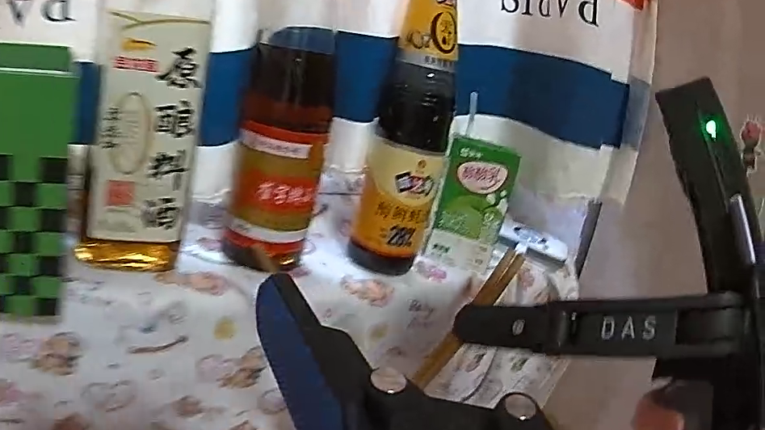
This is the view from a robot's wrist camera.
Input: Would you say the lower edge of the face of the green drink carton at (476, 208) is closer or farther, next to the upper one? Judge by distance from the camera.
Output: Farther.
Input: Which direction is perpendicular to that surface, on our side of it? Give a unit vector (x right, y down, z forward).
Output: (-0.12, 0.24, -0.96)
